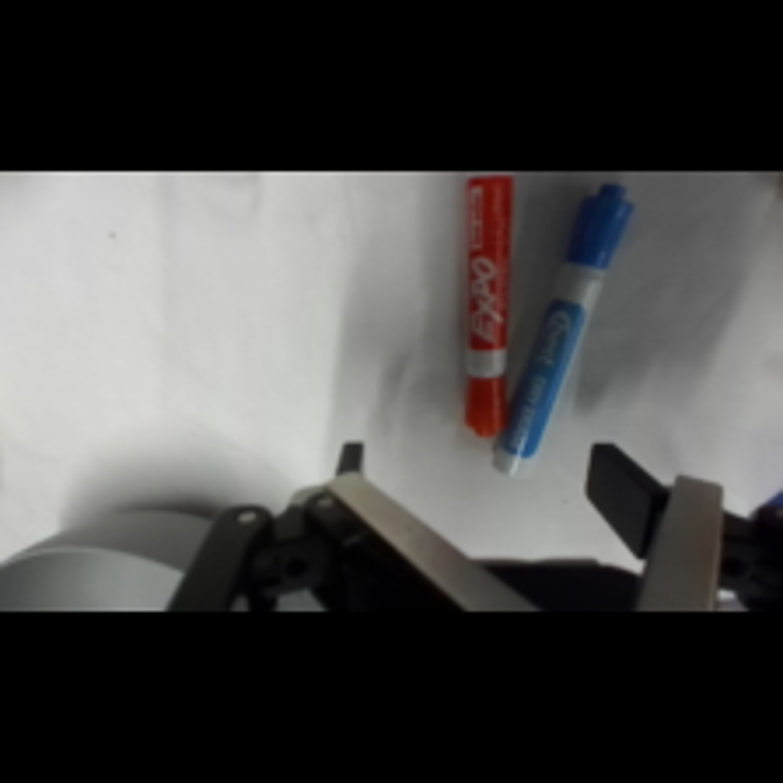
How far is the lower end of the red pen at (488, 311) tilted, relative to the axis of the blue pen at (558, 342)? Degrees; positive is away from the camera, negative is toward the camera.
4
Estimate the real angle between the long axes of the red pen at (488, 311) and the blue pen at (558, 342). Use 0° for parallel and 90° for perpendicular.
16°.
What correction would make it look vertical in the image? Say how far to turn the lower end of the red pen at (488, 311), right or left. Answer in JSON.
{"turn": "right", "degrees": 1}
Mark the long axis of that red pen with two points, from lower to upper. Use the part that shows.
(485, 435) and (491, 170)
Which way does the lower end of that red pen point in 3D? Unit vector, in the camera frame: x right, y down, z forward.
x=0.04, y=0.96, z=0.28
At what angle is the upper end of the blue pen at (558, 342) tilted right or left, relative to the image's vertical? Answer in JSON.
{"direction": "right", "degrees": 20}
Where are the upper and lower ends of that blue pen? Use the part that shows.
(615, 186) and (510, 475)
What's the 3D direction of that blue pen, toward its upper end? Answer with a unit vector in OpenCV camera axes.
x=0.24, y=-0.93, z=-0.27
